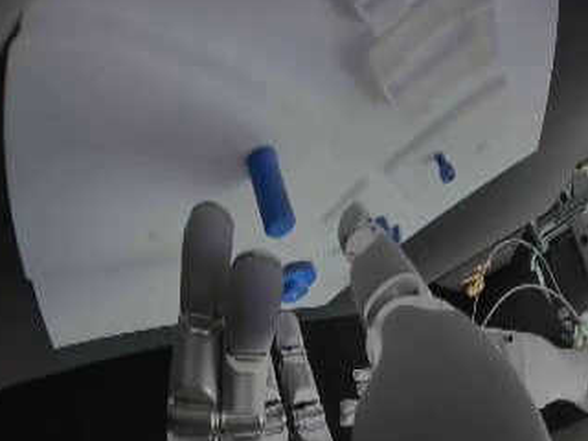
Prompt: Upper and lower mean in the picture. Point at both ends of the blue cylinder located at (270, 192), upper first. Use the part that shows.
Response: (258, 147) and (282, 236)

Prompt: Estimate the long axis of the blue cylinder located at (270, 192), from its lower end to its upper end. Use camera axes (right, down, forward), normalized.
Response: [-0.30, -0.80, 0.52]

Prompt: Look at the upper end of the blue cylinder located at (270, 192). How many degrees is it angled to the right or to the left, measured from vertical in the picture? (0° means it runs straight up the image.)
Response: 15° to the left

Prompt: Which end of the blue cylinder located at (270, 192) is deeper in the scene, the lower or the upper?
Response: The upper end

